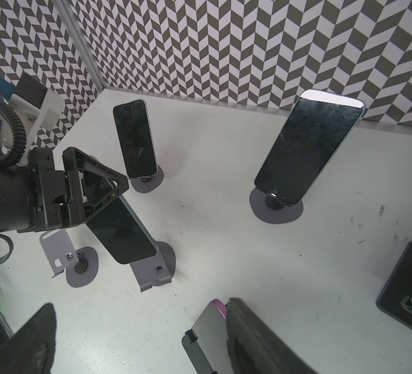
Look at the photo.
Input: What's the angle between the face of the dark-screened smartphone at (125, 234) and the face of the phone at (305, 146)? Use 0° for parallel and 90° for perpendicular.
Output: 39°
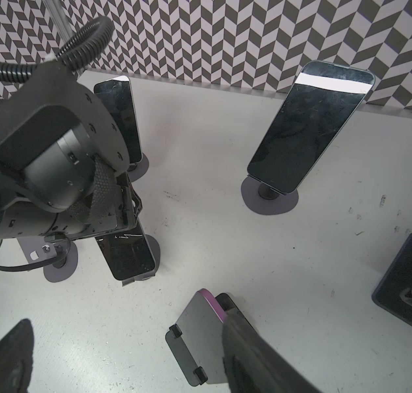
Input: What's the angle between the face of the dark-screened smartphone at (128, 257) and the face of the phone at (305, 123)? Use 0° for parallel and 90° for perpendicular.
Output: 46°
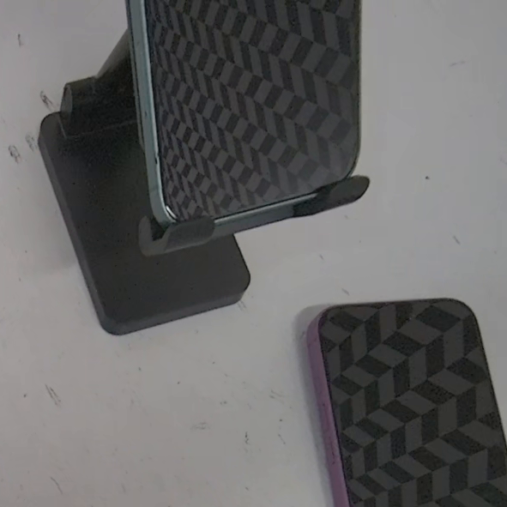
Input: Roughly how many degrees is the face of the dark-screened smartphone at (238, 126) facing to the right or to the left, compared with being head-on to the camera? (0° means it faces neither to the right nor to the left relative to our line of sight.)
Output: right by 28°
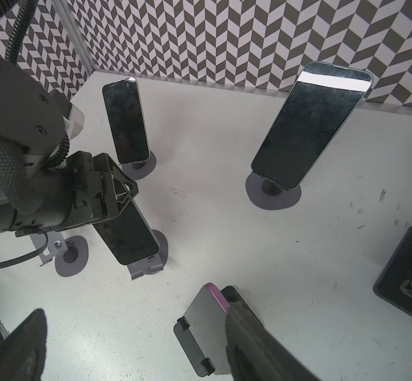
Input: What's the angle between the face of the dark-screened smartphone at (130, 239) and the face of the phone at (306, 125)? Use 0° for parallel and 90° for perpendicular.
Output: 45°
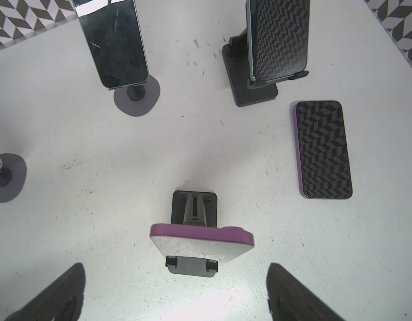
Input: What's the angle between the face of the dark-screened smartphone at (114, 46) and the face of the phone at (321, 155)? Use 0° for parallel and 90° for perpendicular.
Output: 52°
